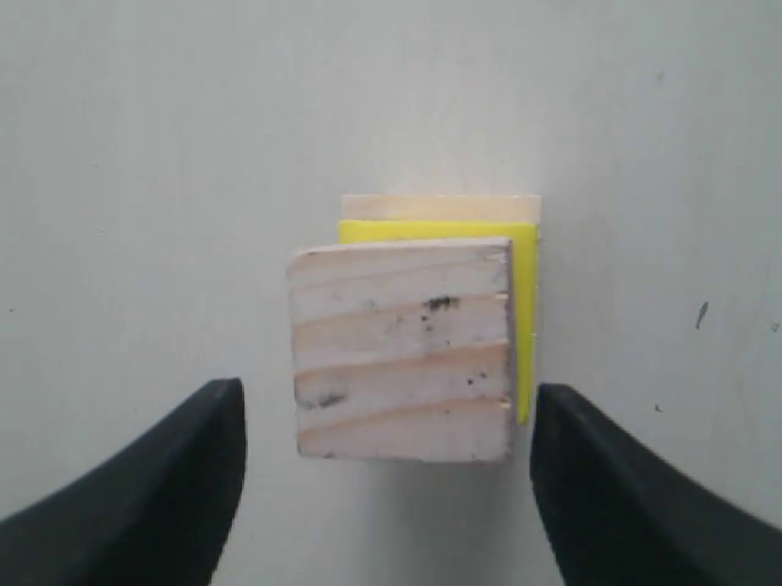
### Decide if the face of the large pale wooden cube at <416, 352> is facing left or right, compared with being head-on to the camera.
Left

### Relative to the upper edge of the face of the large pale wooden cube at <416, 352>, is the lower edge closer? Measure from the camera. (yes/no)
No

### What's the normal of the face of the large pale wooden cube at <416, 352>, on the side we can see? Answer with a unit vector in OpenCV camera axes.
x=-0.26, y=0.17, z=-0.95

